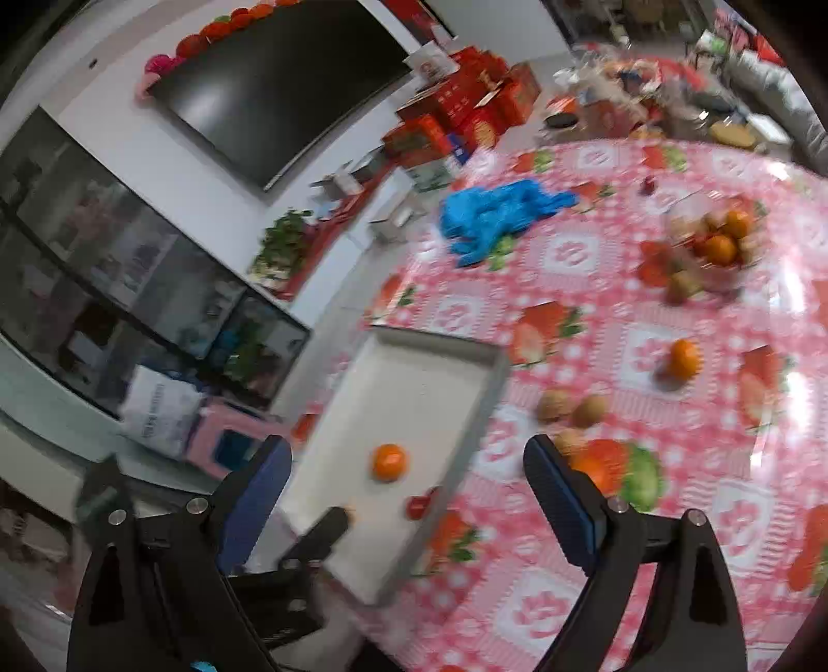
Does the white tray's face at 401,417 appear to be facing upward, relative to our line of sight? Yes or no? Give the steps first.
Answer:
Normal (right, down, forward): [-0.55, -0.52, -0.66]
Result: yes
